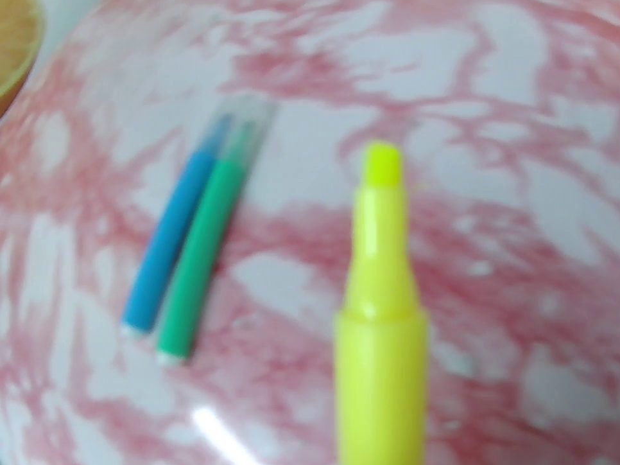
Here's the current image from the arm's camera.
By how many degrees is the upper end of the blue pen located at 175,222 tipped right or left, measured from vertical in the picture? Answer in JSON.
{"direction": "right", "degrees": 22}
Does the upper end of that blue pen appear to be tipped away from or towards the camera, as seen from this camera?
away
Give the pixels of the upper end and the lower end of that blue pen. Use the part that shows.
226,113 and 135,335
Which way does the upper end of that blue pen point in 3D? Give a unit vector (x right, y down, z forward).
(0.34, -0.91, 0.22)
